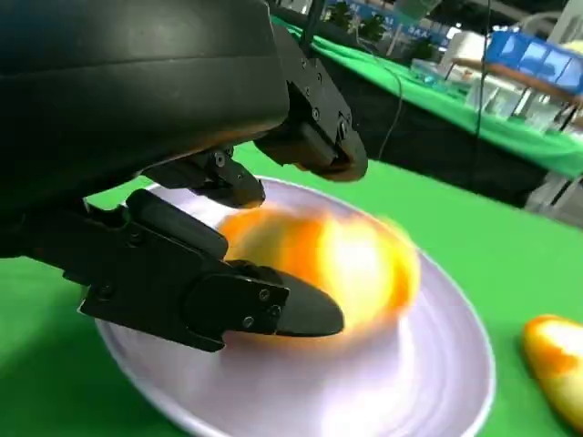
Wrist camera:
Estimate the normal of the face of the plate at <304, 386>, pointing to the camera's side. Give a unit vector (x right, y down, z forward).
(0.30, -0.83, -0.48)

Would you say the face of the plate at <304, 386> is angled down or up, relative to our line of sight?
up

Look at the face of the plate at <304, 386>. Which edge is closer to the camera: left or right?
the left edge

